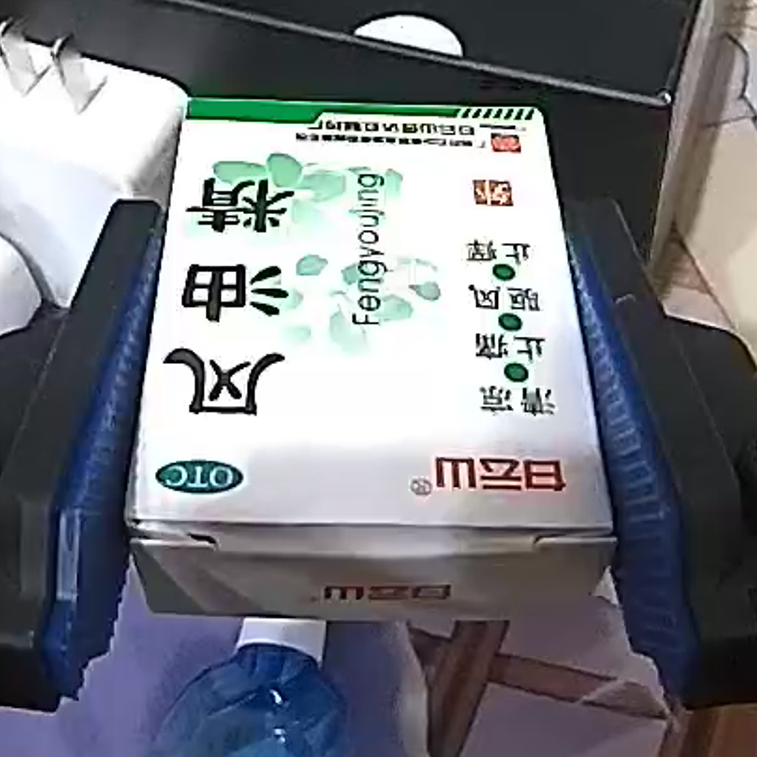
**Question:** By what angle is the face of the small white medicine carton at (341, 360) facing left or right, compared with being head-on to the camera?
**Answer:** Right by 2°

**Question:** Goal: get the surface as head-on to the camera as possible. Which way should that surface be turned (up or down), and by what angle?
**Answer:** Turn it down by 35°

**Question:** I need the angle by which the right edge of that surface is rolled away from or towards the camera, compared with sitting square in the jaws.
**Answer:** Away from the camera by 2°

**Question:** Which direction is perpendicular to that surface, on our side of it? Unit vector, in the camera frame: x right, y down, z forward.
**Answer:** [0.05, -0.57, -0.82]

